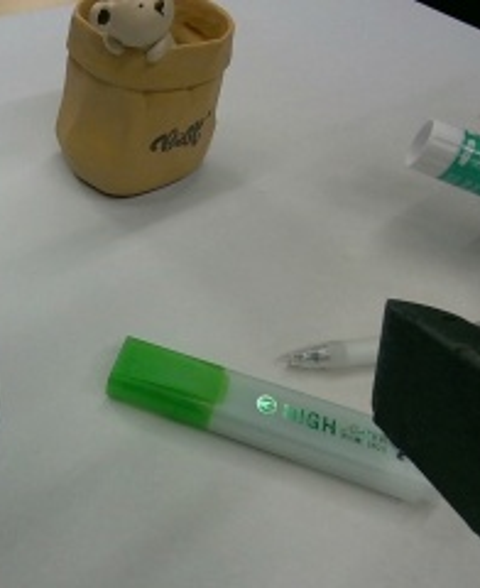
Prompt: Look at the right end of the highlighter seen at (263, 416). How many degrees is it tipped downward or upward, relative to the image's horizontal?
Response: 20° down

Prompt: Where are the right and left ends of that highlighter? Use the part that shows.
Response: (439, 479) and (114, 363)

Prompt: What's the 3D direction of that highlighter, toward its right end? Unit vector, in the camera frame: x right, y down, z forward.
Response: (0.95, 0.31, 0.01)

